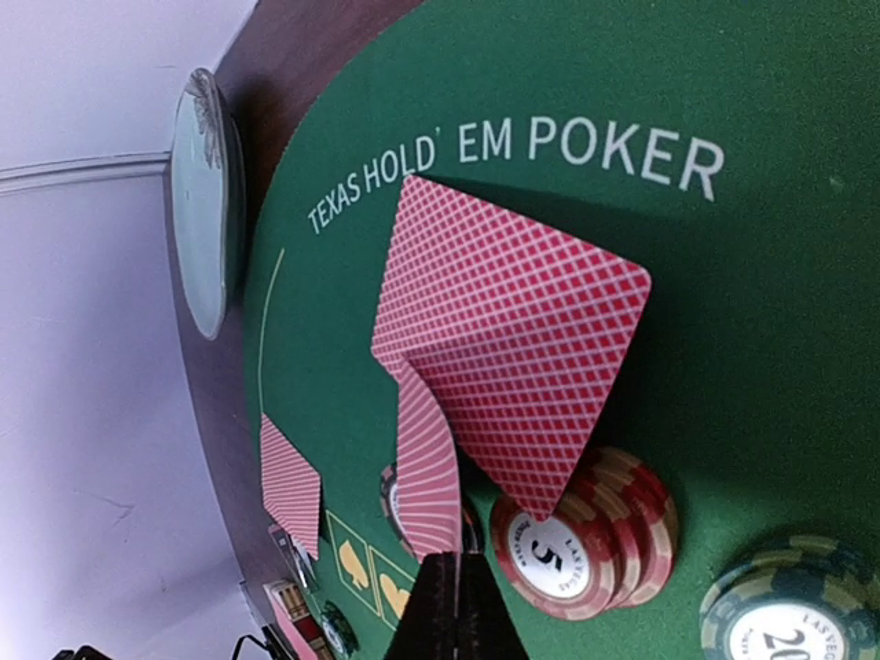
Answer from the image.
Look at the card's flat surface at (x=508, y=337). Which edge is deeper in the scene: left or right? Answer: Left
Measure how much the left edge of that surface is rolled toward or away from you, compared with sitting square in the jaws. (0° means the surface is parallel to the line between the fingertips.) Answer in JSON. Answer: {"direction": "away", "degrees": 52}
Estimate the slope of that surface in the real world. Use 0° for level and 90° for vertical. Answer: 7 deg
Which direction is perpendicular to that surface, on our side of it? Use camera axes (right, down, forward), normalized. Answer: x=-0.80, y=0.05, z=-0.60
